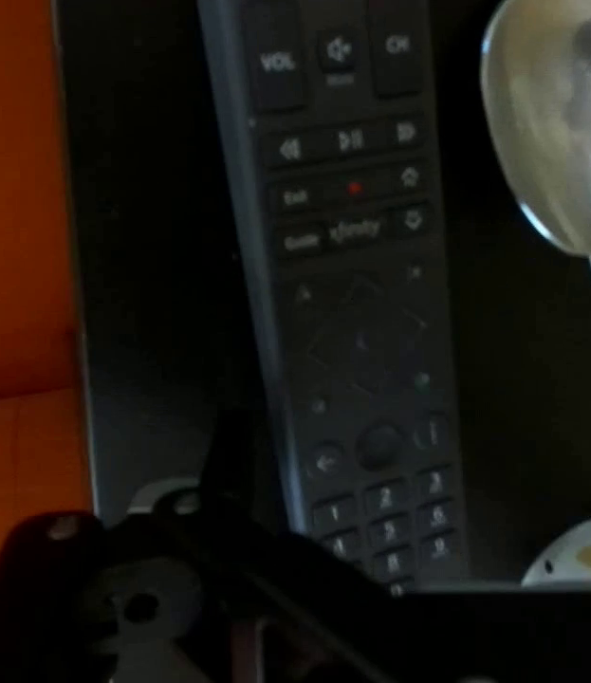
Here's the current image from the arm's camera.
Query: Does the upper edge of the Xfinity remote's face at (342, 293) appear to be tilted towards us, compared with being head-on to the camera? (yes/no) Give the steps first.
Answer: Normal (right, down, forward): [0.34, 0.29, -0.90]
Result: Yes
